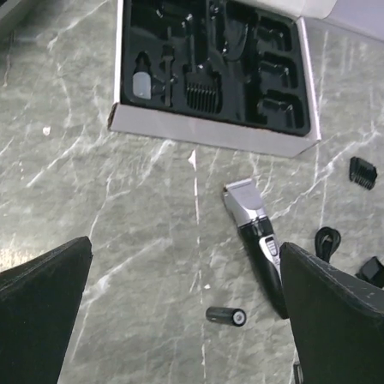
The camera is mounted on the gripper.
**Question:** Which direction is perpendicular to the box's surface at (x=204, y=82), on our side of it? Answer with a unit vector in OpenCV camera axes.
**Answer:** [0.39, -0.31, -0.87]

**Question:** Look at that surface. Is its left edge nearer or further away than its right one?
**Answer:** Nearer

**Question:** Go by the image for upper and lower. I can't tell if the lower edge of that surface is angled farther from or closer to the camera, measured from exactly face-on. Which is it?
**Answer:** Closer

